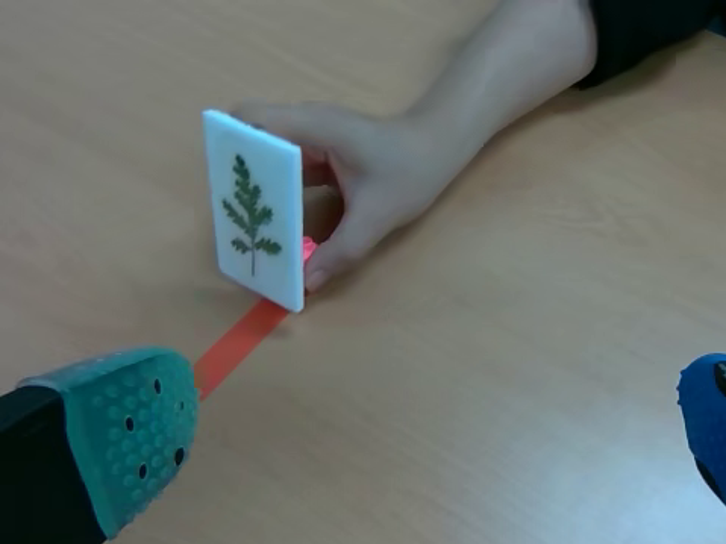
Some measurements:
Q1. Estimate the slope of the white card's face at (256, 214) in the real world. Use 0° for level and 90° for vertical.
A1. 71°

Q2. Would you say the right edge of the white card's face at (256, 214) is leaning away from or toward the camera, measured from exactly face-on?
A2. toward the camera

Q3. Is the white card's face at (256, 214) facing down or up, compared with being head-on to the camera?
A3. down

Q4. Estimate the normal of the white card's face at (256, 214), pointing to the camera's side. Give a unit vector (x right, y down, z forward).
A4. x=-0.61, y=0.40, z=-0.69

